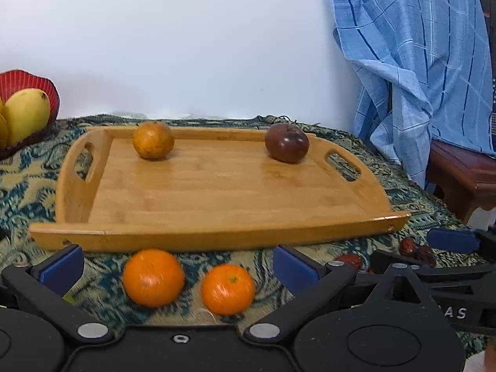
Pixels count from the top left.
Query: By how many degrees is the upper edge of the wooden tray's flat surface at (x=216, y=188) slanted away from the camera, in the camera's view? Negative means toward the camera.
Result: 60
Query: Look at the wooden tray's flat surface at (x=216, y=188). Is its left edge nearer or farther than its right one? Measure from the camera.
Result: nearer
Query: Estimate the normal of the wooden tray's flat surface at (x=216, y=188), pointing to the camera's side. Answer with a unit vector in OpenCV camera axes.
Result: (0.16, -0.86, -0.48)
